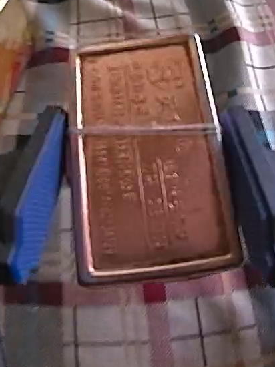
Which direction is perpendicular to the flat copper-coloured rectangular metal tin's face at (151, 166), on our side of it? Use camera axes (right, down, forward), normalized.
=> [-0.09, -0.30, -0.95]
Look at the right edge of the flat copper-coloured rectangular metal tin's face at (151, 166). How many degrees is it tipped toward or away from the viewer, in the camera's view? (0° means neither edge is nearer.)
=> 4° toward.
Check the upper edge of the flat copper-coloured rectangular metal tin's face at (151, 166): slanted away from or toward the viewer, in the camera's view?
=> Away.
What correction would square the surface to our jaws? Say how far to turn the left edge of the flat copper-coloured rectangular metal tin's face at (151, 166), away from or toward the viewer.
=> Turn it 5° toward the viewer.
